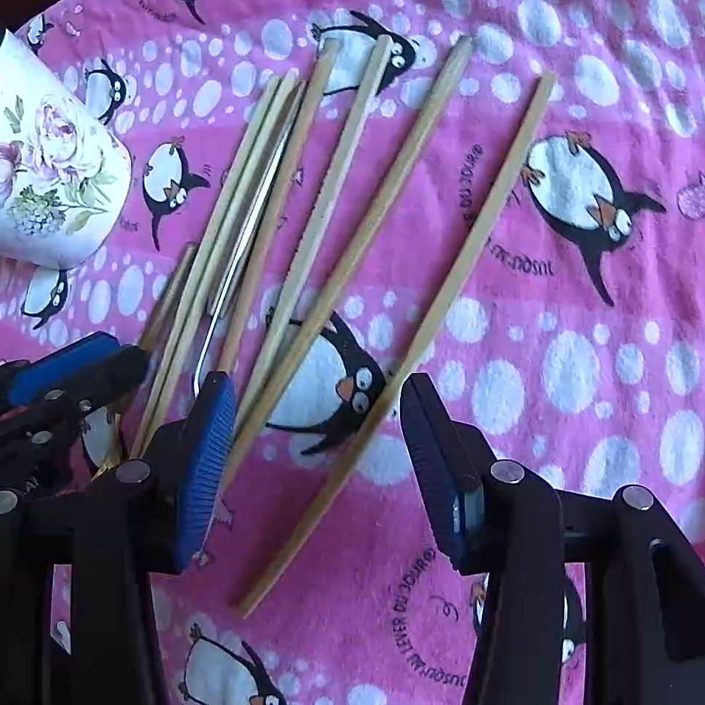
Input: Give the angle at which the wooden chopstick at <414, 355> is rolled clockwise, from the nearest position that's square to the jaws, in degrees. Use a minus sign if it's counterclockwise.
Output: 32
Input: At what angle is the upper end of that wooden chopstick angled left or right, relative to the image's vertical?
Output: 30 degrees right.
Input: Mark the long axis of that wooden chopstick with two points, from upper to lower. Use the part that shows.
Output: <550, 73> and <238, 614>
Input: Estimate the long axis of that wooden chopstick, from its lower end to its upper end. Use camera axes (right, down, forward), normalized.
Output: [0.51, -0.86, -0.05]
